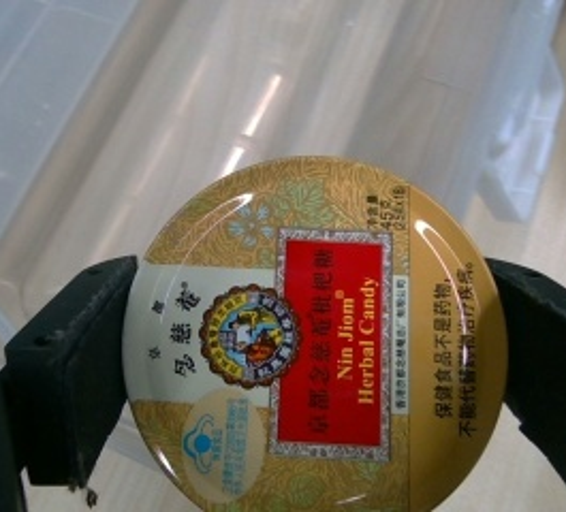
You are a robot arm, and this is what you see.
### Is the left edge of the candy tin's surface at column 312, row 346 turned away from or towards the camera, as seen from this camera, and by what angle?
towards the camera by 4°

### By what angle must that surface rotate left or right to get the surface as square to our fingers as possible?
turn it right by 3°

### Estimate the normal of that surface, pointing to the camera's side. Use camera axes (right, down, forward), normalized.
(0.00, -0.11, -0.99)

